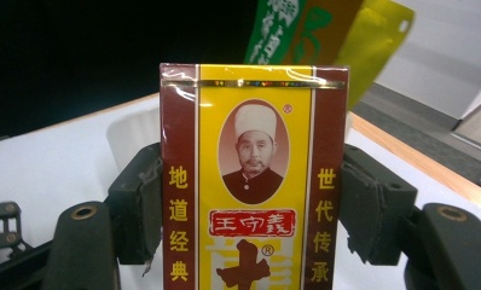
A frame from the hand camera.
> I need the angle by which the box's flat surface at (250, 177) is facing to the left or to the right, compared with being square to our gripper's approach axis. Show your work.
Normal (right, down, forward): [0.08, 0.12, -0.99]
Fingers: [-0.06, -0.30, 0.95]
Result: right by 1°
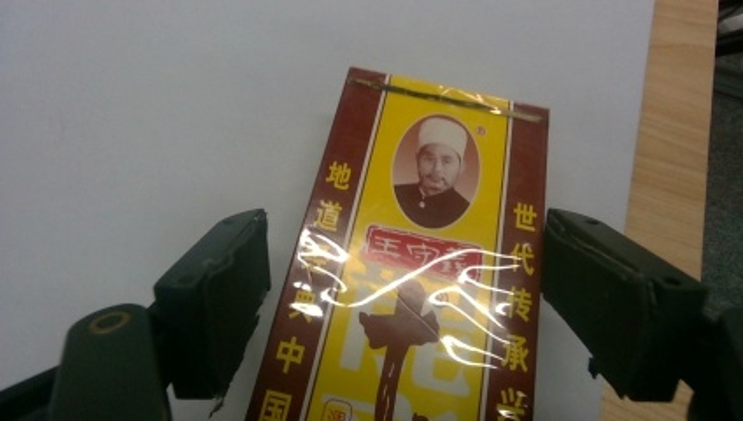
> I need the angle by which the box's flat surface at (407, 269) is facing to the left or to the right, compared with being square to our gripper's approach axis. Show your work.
Normal (right, down, forward): [0.05, -0.36, -0.93]
Fingers: [-0.01, -0.30, 0.96]
Result: right by 3°
